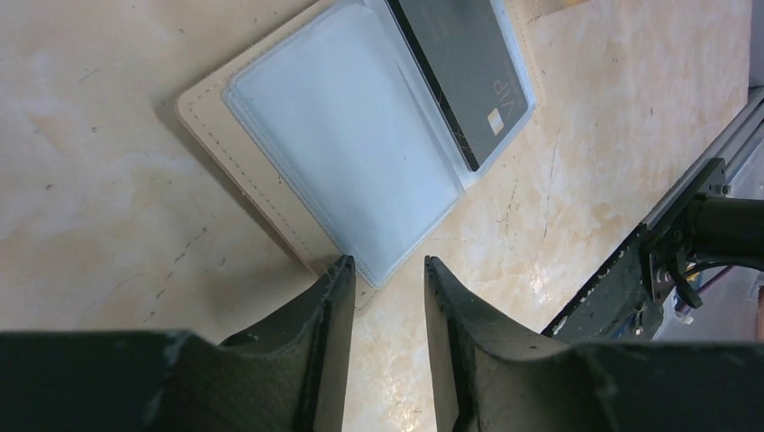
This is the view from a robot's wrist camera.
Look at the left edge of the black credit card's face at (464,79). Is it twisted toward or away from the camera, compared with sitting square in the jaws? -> toward
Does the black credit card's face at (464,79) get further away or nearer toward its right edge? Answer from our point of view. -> further away
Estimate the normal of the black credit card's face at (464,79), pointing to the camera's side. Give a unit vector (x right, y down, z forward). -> (0.60, 0.13, -0.79)
